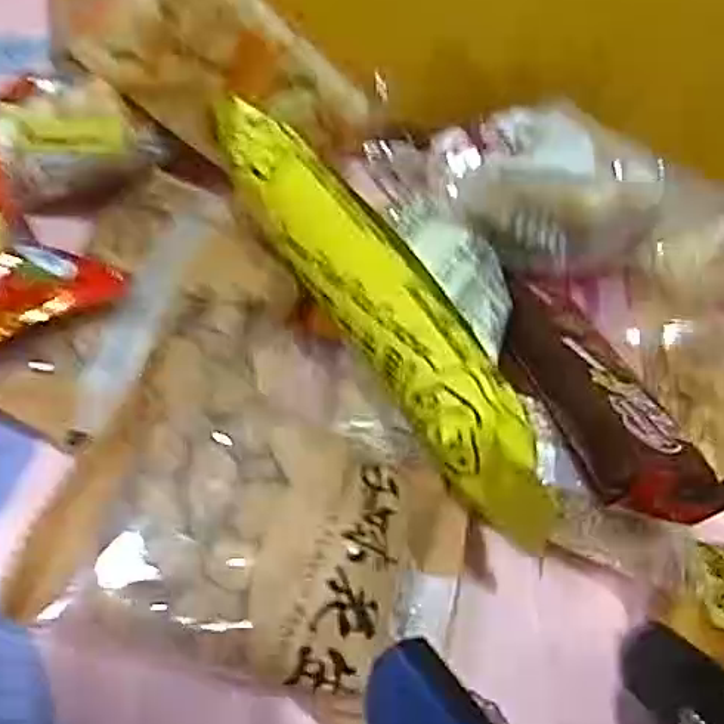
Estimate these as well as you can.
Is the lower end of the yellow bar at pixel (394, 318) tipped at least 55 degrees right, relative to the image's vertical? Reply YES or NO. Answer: NO
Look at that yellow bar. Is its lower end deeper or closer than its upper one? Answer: Closer.
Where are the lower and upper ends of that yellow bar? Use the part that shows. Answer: (551, 543) and (218, 105)
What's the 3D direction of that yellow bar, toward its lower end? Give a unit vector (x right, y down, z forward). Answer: x=0.54, y=0.74, z=-0.41
